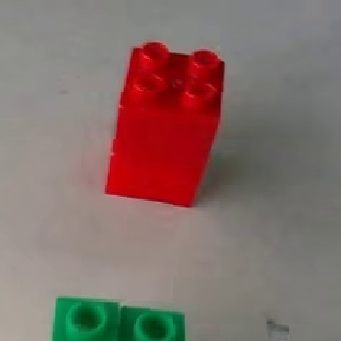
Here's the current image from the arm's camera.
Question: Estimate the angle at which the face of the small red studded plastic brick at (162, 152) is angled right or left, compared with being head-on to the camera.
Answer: Left by 2 deg.

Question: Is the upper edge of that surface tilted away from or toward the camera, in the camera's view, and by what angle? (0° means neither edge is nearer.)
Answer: Toward by 39 deg.

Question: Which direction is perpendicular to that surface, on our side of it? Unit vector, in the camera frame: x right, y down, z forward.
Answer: (-0.02, 0.66, -0.76)

